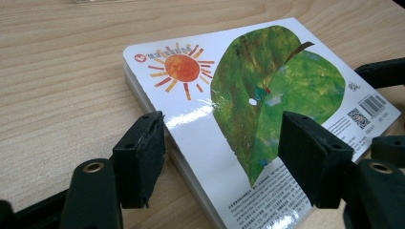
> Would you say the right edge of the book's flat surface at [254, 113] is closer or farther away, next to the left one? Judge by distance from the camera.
farther away
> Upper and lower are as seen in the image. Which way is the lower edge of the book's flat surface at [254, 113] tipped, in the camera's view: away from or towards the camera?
towards
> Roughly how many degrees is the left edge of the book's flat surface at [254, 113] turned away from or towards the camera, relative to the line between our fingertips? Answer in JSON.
{"direction": "towards", "degrees": 13}
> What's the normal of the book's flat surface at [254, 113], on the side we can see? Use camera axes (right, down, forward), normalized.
(0.22, -0.52, -0.83)
